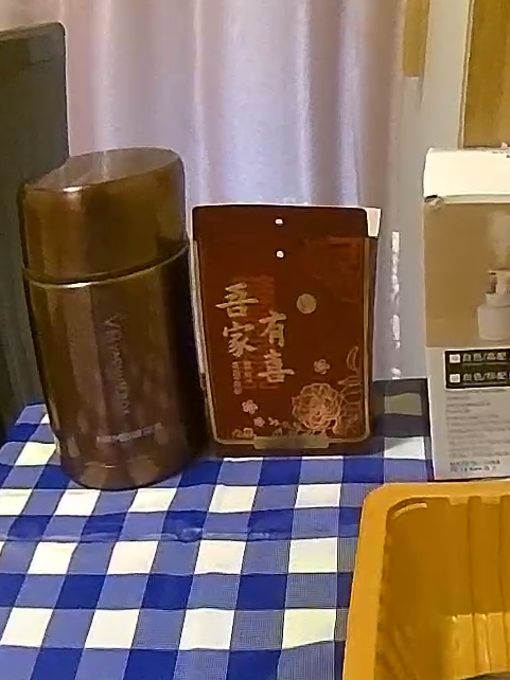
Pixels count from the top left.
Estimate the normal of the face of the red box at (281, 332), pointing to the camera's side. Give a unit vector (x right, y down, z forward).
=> [-0.15, 0.41, -0.90]
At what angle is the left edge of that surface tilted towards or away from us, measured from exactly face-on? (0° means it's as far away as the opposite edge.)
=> 8 degrees away
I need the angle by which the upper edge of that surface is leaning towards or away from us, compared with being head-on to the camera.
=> 24 degrees towards
